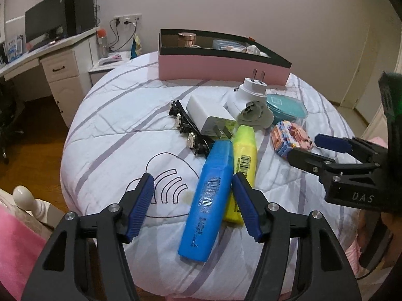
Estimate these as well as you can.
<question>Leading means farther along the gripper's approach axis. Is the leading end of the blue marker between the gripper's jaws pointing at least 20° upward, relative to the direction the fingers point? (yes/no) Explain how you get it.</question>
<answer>Ends: upper (226, 139); lower (191, 259)
Axis, lower to upper (right, down, forward): (0.27, -0.78, 0.56)
Fingers: (-0.07, -0.36, 0.93)
Result: yes</answer>
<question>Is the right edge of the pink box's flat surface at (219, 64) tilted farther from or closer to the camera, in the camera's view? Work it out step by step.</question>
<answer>Normal (right, down, forward): (0.23, 0.73, -0.64)
Result: farther from the camera</answer>
